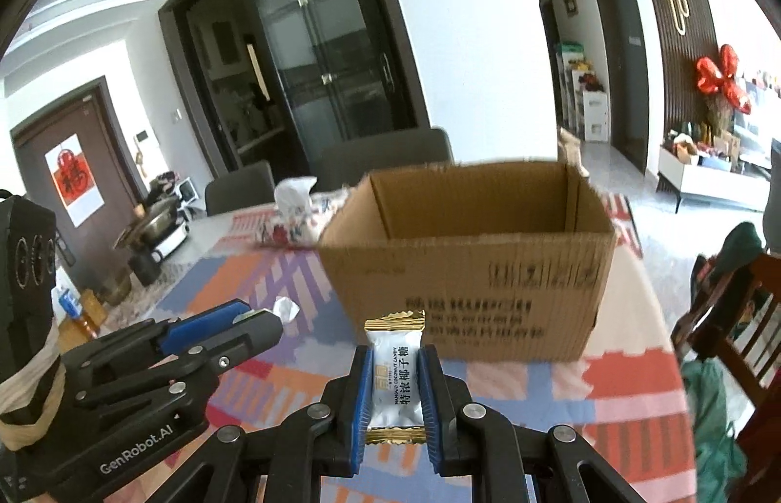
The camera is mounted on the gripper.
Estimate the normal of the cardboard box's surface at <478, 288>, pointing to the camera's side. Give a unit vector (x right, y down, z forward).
x=-0.28, y=0.61, z=-0.74
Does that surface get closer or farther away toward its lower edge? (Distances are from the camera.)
farther away
